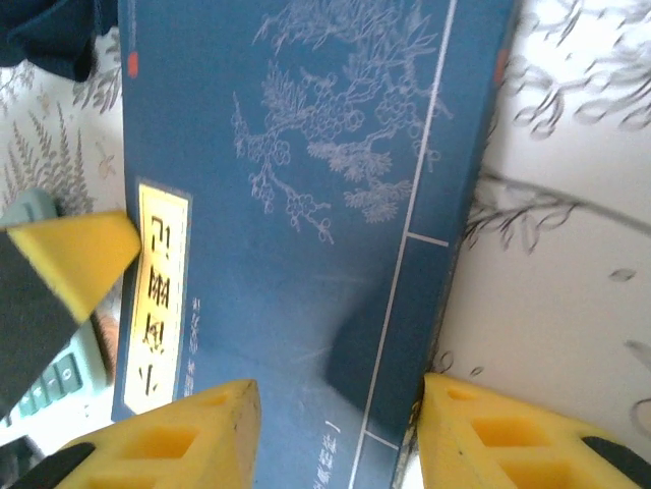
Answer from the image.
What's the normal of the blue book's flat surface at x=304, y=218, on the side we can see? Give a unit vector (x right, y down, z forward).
(-0.59, 0.12, -0.80)
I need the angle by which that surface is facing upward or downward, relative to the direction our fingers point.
17° up
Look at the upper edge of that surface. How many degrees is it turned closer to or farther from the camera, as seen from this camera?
5° closer
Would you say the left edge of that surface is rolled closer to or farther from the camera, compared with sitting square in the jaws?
farther
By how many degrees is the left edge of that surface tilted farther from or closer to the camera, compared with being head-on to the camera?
39° farther
